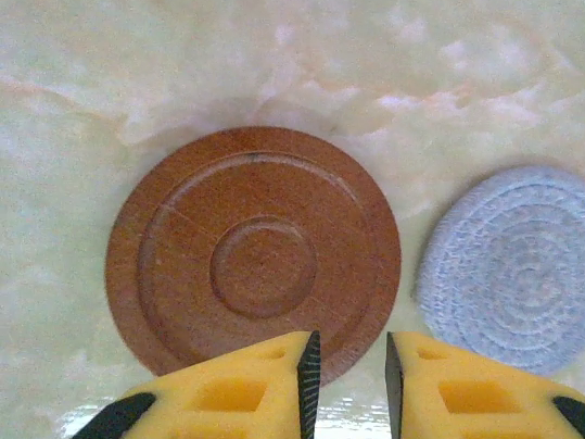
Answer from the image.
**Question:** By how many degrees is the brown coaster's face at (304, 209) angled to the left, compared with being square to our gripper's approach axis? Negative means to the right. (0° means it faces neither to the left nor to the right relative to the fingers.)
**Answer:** -17

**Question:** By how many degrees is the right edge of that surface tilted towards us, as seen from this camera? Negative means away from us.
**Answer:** -10

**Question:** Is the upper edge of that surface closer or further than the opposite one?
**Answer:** closer

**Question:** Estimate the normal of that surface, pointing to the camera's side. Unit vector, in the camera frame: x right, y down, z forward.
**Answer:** (0.14, 0.22, -0.97)

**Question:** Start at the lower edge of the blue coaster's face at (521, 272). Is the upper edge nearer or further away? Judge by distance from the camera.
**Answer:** nearer

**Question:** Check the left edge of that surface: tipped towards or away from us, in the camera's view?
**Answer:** towards

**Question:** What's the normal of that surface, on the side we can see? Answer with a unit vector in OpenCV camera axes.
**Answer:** (0.13, 0.22, -0.97)

